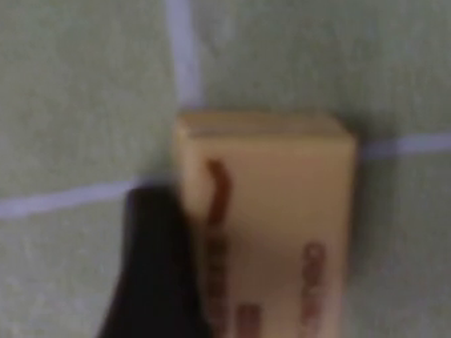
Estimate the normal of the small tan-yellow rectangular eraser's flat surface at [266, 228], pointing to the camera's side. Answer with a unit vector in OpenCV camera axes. x=0.22, y=0.44, z=-0.87
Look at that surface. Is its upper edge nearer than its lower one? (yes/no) Yes.
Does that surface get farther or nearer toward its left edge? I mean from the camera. Nearer.
